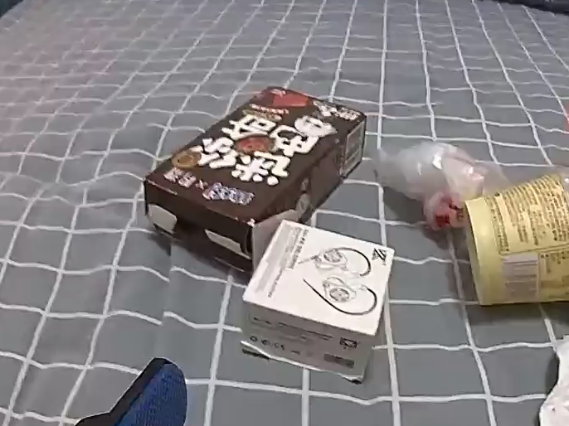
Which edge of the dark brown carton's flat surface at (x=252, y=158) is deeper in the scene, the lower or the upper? Upper.
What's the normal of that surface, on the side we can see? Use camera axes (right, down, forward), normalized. [-0.03, -0.75, -0.66]
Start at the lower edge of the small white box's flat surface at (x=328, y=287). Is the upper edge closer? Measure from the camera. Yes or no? No.
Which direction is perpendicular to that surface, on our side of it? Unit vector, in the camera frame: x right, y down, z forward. [0.08, -0.79, -0.60]
